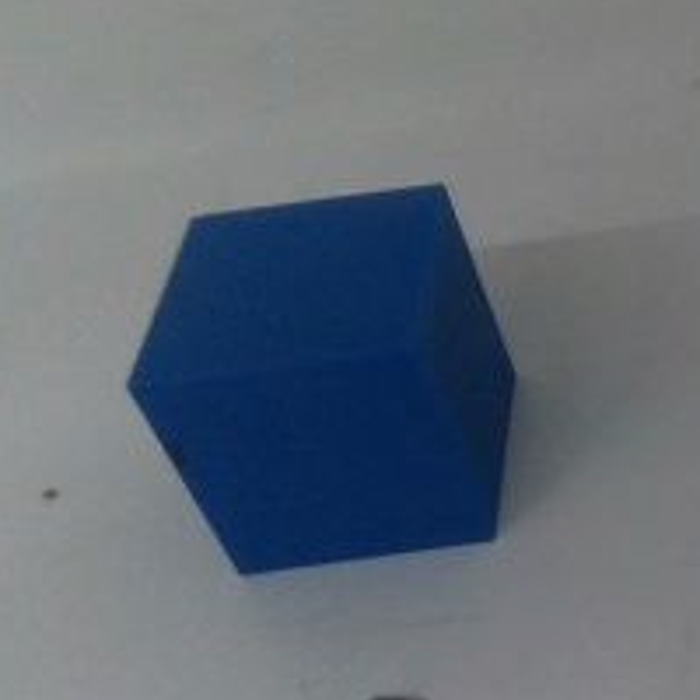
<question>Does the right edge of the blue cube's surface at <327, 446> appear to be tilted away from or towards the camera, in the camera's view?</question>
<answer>towards</answer>
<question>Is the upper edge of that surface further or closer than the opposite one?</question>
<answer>closer</answer>
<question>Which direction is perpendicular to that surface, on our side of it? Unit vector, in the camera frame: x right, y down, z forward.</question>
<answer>(-0.10, 0.67, -0.73)</answer>
